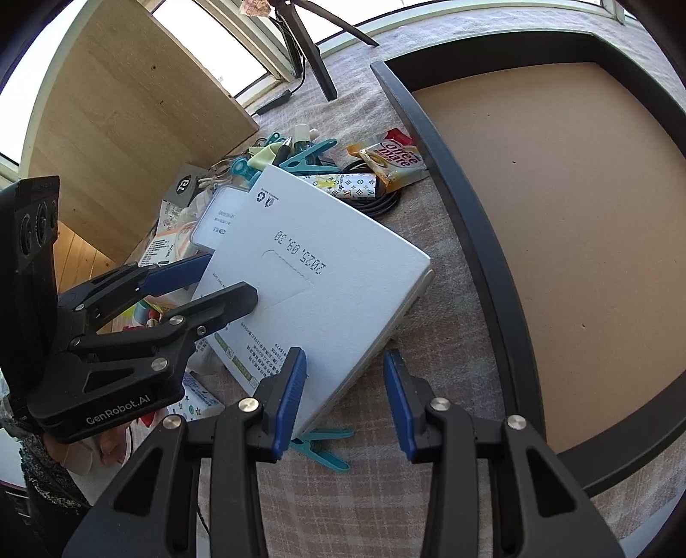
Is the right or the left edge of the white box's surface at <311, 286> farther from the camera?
Left.

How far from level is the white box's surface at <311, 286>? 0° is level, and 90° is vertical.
10°.

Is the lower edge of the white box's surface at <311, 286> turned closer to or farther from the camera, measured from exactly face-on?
Closer.

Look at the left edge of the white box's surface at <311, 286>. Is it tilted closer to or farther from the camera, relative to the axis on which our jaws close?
Farther.

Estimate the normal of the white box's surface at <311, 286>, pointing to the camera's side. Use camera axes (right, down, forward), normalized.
(-0.39, -0.16, -0.91)

